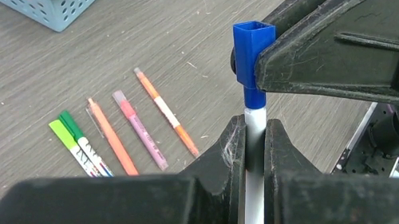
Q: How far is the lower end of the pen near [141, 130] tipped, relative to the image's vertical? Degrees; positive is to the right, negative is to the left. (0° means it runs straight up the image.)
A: 33
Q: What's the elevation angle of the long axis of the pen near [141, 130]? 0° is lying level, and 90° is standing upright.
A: 1 deg
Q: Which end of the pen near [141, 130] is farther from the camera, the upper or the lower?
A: the upper end
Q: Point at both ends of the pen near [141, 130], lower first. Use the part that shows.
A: [165, 168] and [115, 91]
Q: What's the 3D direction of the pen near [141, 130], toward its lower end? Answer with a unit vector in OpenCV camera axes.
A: [0.56, 0.80, -0.20]
